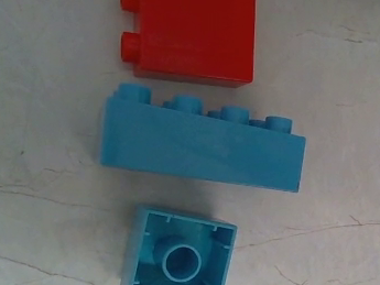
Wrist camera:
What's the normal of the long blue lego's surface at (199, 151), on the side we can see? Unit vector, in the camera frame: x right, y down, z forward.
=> [0.24, -0.01, -0.97]
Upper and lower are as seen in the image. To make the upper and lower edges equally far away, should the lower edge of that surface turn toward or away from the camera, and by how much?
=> 0°
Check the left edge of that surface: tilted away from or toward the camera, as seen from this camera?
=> toward
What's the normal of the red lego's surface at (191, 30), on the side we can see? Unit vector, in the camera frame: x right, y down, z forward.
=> [0.24, -0.02, -0.97]
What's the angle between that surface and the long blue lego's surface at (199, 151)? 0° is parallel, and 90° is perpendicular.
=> 1°
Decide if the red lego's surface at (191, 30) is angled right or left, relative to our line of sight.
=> right
